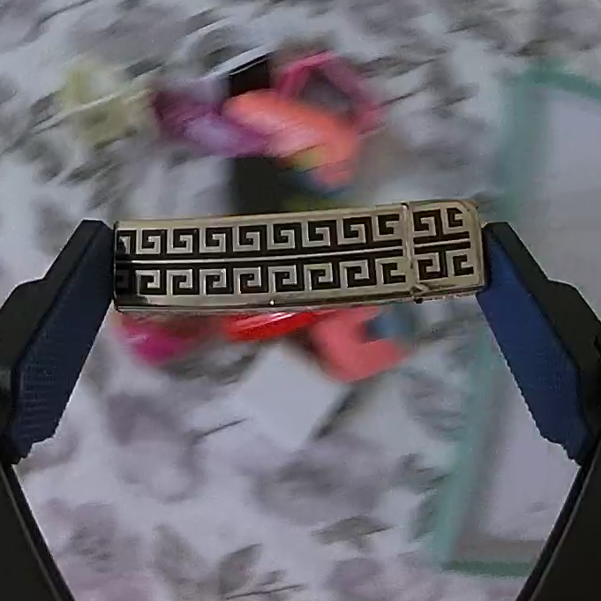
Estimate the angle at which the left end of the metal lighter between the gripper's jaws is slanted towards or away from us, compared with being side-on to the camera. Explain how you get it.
Ends: left (113, 270); right (488, 240)
Axis, right to left (right, down, forward): [-0.99, 0.07, 0.07]
Result: away from us by 4 deg
